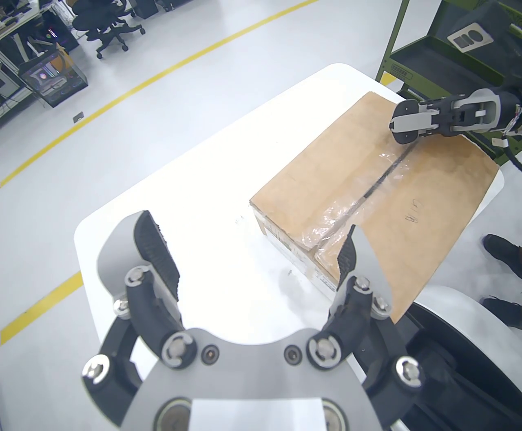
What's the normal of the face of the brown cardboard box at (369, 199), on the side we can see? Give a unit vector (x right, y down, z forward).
[-0.12, -0.39, -0.91]

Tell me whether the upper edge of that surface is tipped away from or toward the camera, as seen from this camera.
away

